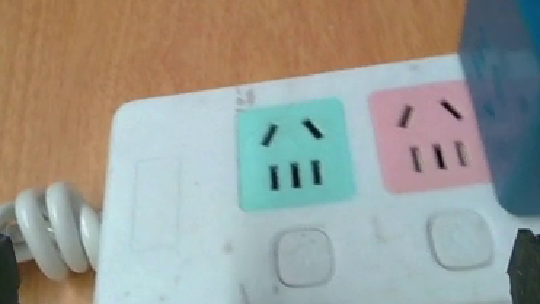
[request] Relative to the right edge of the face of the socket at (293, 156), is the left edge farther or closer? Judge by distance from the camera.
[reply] Farther.
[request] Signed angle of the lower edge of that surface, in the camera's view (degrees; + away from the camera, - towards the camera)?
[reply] -24
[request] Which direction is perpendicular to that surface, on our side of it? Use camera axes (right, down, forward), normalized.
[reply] [-0.17, -0.42, -0.89]
